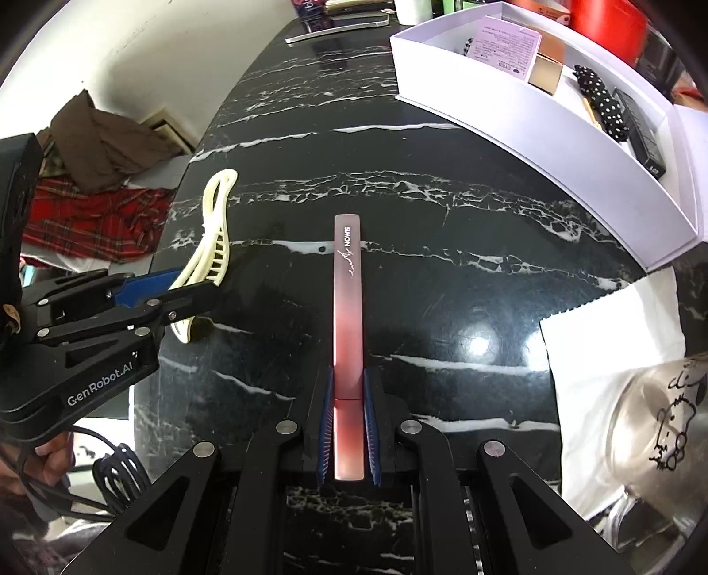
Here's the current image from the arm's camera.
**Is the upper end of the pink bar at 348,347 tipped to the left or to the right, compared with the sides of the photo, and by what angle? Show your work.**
Ends: upper 347,214; lower 348,480
Result: 0°

